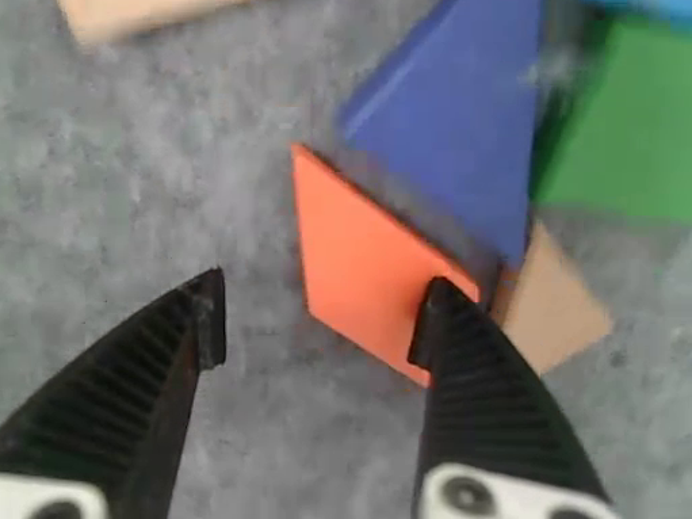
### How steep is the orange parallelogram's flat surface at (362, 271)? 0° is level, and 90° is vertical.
1°.

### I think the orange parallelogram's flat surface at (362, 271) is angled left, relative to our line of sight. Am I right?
No.

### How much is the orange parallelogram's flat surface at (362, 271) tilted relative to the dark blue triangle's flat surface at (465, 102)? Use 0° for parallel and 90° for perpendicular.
2°.

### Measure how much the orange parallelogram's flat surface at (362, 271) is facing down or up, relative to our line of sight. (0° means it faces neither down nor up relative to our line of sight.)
33° down.

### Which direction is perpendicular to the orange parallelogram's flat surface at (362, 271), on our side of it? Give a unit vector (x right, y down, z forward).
[0.18, 0.51, -0.84]

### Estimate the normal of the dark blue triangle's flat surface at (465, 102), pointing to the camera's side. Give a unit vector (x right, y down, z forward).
[0.20, 0.54, -0.82]

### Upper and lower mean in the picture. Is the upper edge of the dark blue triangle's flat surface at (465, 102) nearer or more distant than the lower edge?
Nearer.

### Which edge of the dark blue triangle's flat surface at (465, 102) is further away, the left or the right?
Right.

